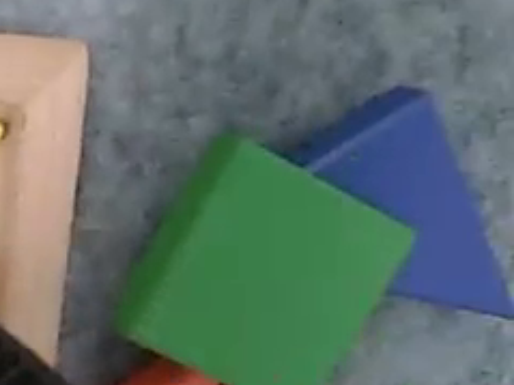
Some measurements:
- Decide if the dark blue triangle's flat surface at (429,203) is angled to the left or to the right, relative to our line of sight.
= To the right
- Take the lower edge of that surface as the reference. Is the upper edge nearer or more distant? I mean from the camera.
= Nearer
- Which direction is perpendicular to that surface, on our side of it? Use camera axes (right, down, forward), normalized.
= x=0.54, y=0.25, z=-0.80
